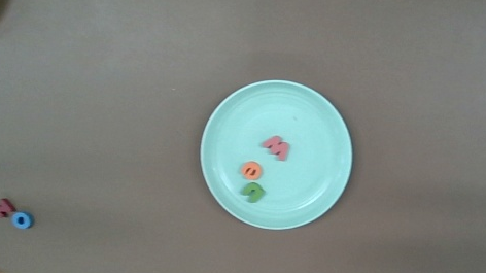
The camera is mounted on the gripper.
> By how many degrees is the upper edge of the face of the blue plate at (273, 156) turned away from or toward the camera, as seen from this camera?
Toward the camera by 9 degrees
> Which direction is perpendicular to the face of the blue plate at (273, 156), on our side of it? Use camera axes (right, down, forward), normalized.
x=-0.13, y=0.10, z=-0.99
